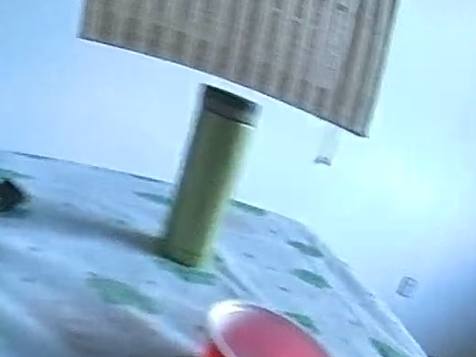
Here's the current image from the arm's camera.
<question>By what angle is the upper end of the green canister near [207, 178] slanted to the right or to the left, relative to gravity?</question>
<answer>0 degrees</answer>
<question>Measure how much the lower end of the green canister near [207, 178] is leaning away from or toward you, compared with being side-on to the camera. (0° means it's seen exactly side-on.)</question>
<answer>12 degrees away from me</answer>
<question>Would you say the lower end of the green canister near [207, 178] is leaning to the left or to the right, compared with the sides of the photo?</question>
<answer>To the left</answer>
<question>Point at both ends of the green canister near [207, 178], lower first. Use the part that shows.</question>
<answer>[179, 263] and [231, 93]</answer>
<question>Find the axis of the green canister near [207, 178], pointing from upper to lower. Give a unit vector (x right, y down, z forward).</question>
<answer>(-0.35, 0.92, 0.18)</answer>
